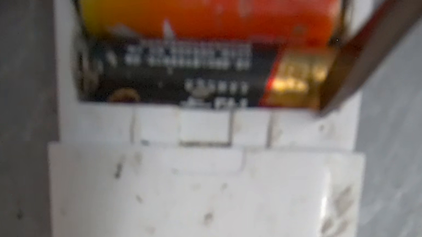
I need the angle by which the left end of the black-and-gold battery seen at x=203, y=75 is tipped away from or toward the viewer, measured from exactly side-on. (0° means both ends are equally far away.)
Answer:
away by 2 deg
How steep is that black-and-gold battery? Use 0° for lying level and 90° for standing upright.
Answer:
1 deg
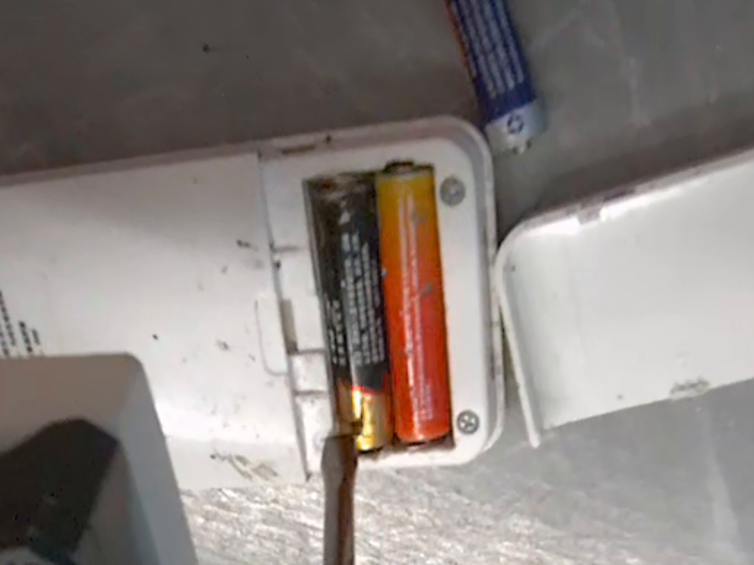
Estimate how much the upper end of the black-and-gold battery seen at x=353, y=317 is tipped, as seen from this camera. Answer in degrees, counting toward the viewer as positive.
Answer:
13
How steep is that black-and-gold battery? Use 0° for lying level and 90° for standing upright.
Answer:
0 deg
